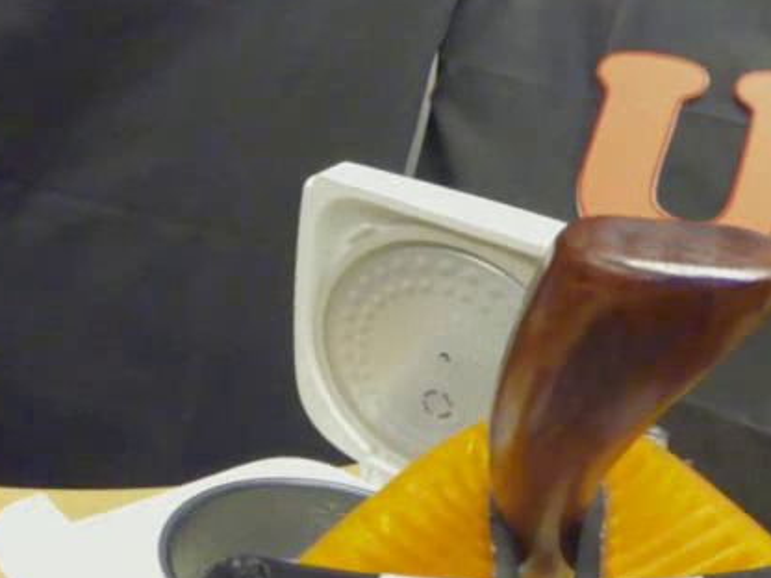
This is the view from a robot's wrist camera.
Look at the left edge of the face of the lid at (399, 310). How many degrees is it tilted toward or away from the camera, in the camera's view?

Away from the camera by 35 degrees.

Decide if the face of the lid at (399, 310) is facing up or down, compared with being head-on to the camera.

Down.

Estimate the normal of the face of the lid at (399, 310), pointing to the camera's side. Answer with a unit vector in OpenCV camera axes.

(-0.55, 0.31, -0.77)

